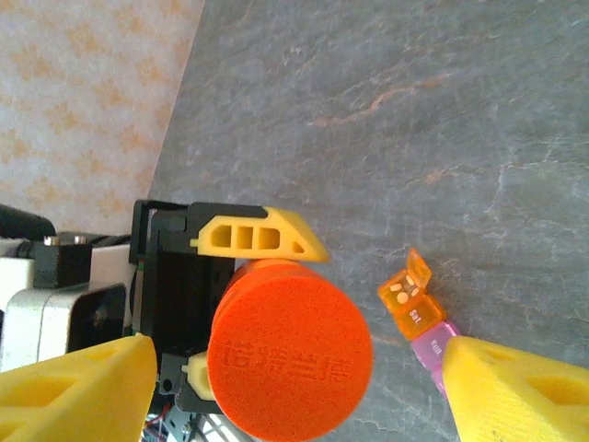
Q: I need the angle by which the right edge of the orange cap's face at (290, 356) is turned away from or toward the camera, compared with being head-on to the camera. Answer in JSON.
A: {"direction": "away", "degrees": 6}
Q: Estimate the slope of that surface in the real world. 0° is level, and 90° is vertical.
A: 47°.
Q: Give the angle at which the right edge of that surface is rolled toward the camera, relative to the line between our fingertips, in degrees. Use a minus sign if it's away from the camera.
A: -7
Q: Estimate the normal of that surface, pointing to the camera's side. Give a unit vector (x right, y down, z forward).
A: [0.12, -0.02, -0.99]
